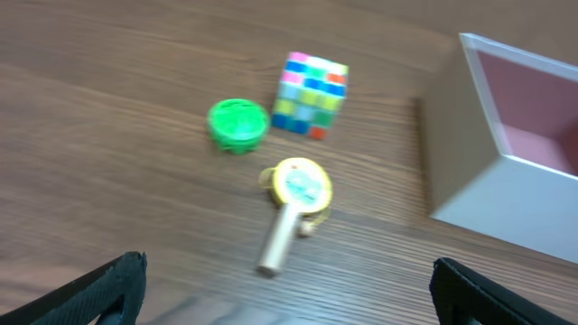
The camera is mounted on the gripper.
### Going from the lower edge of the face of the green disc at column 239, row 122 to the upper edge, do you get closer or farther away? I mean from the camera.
farther away

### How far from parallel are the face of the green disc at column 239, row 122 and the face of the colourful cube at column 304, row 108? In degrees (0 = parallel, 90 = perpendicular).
89°

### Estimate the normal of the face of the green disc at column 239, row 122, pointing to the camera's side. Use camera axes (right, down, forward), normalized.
(0.23, -0.58, -0.78)

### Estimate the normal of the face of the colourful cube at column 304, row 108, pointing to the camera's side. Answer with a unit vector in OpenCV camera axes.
(-0.19, 0.75, -0.63)

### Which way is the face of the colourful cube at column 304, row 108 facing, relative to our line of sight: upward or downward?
downward

